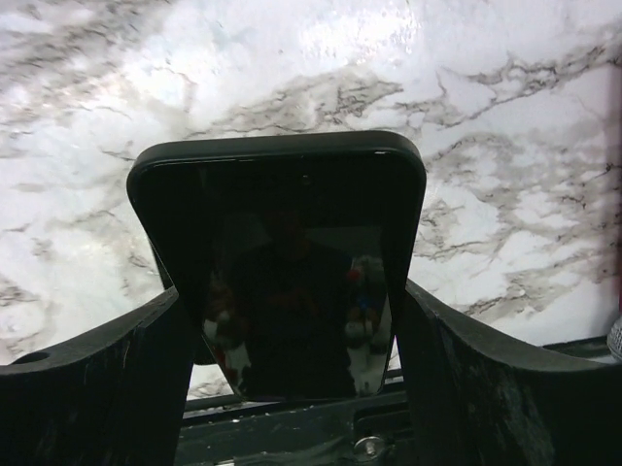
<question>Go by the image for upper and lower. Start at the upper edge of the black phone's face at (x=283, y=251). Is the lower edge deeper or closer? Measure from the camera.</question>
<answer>deeper</answer>
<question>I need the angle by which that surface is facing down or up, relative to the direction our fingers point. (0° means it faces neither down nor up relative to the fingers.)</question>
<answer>up by 5 degrees</answer>
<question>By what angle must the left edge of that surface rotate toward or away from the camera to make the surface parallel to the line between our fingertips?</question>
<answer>turn it away from the camera by 1 degree</answer>
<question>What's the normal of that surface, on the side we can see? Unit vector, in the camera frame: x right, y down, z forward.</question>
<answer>[0.02, 0.70, -0.71]</answer>
